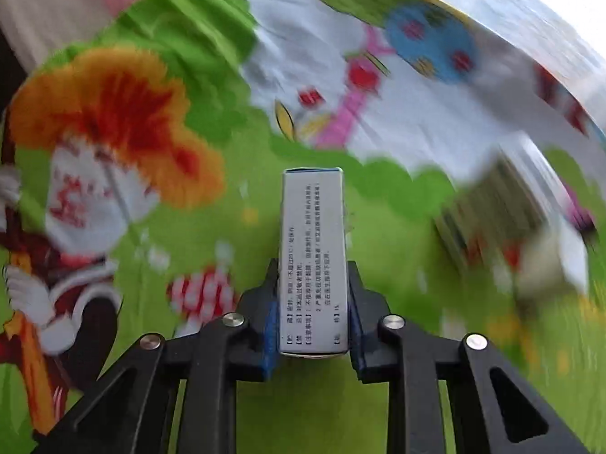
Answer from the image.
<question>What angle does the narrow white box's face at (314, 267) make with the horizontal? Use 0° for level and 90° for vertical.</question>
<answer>11°</answer>
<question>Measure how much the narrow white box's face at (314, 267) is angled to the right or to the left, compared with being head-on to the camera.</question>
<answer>left by 1°</answer>
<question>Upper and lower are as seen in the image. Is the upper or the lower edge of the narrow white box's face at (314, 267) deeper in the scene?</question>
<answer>upper</answer>
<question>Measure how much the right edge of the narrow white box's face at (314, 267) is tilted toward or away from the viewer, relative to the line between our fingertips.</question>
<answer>toward by 2°</answer>
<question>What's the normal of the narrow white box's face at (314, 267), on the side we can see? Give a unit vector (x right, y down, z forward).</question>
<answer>(-0.05, -0.46, -0.88)</answer>
